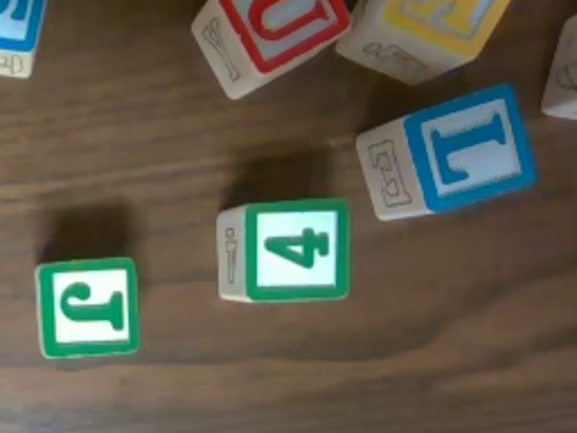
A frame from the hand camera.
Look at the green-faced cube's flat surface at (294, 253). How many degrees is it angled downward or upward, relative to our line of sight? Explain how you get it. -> Normal (right, down, forward): [0.31, -0.09, -0.95]
Result: Upward by 3°.
